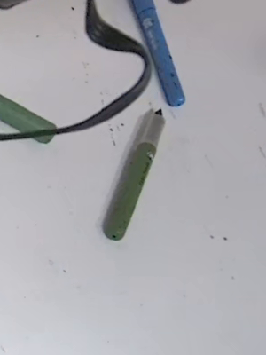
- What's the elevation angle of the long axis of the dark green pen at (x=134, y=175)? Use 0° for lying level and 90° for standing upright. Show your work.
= Ends: upper (x=158, y=109); lower (x=110, y=239)
Axis, lower to upper (right, down, forward): (0.23, -0.65, 0.72)
Up: (0.67, -0.46, -0.59)
Result: 1 degree.
